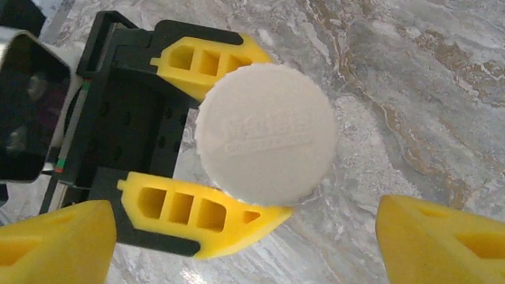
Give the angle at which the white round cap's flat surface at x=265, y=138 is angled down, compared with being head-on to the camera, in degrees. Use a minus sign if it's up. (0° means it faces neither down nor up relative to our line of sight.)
-8
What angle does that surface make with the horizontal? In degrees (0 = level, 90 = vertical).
25°
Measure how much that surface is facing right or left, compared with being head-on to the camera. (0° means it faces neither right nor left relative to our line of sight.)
right by 4°
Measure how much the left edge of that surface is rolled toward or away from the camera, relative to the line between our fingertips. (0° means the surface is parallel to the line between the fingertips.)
toward the camera by 1°
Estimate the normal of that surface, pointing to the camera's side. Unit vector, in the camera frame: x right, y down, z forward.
x=0.04, y=-0.12, z=-0.99
